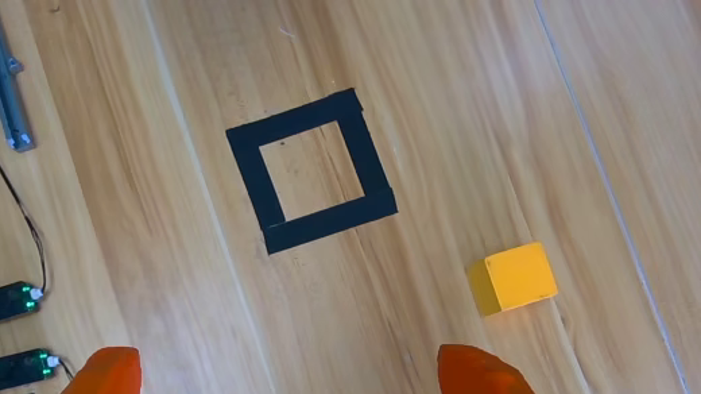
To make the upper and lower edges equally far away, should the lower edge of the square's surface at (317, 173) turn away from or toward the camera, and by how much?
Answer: Turn it 20° away from the camera.
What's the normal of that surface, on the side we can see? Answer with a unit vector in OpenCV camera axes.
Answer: [0.12, -0.30, -0.95]
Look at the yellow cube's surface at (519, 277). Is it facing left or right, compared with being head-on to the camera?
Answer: Right.
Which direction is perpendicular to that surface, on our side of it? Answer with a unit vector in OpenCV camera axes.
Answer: [0.10, -0.31, -0.94]
